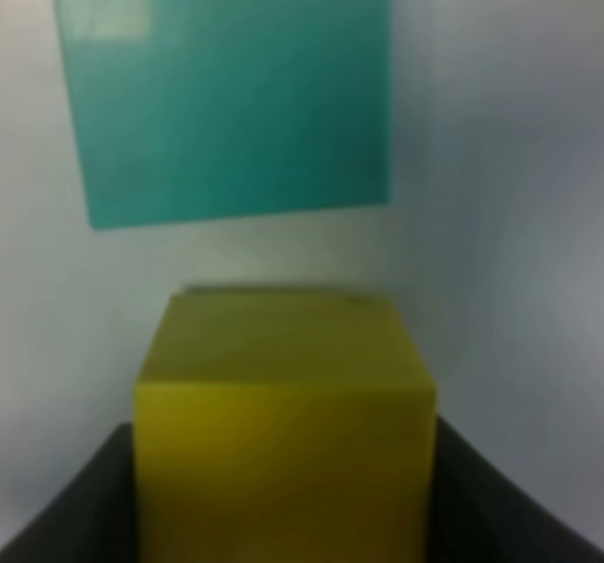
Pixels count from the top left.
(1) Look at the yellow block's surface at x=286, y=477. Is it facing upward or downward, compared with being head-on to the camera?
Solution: Downward
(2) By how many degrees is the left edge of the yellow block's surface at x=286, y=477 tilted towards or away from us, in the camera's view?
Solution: Towards us by 3°
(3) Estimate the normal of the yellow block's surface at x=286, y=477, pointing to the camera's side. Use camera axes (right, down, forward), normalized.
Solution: x=0.06, y=0.25, z=-0.97
